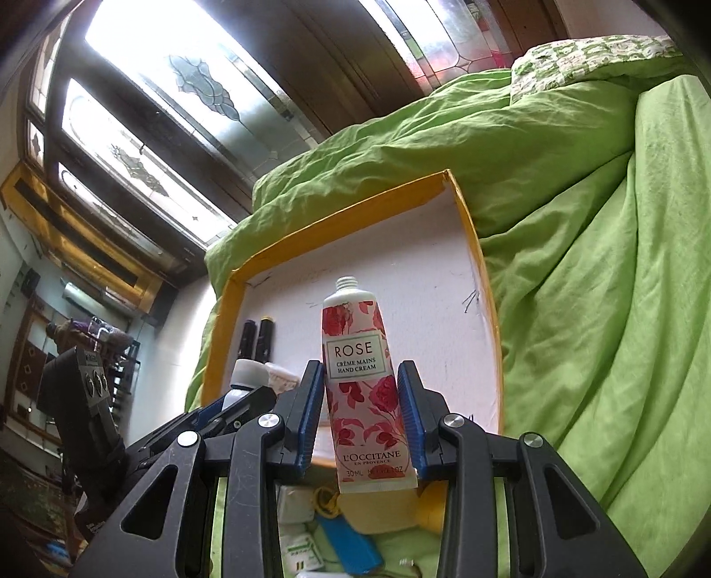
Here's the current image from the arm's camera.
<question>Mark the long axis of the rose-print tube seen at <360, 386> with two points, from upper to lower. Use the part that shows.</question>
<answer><346, 276> and <375, 494></answer>
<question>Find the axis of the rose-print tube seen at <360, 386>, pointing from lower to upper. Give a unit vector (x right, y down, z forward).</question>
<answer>[-0.13, -0.94, 0.30]</answer>
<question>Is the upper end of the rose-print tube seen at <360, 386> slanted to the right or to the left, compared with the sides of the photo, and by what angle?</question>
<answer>8 degrees left</answer>
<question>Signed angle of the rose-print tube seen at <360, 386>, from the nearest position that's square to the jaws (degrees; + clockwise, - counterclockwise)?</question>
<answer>-9</answer>
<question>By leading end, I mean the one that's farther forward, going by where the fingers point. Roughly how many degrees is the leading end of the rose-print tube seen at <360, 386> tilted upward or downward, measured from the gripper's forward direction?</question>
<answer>60 degrees up</answer>
